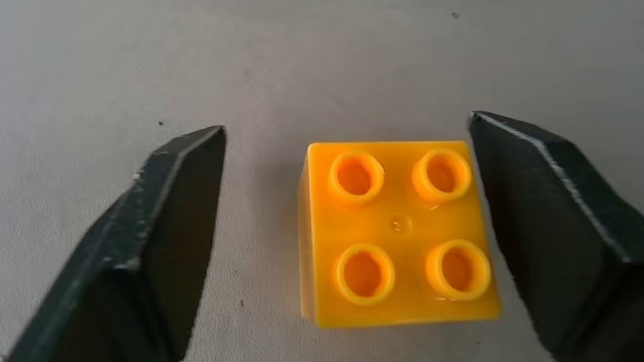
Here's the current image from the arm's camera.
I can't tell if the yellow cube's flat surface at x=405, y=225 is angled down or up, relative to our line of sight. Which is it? up
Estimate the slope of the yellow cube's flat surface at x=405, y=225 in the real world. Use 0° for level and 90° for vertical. 2°
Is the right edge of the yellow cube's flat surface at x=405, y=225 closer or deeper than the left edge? deeper
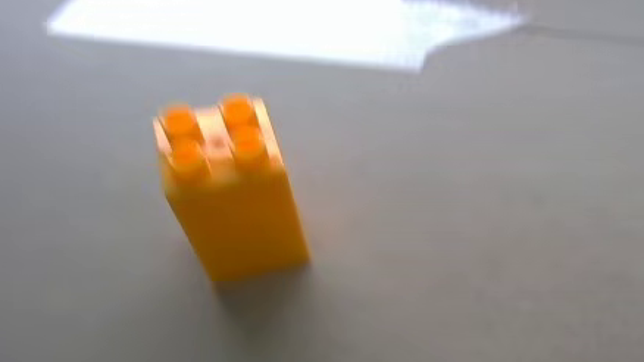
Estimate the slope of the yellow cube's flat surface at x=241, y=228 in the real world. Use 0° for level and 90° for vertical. 86°
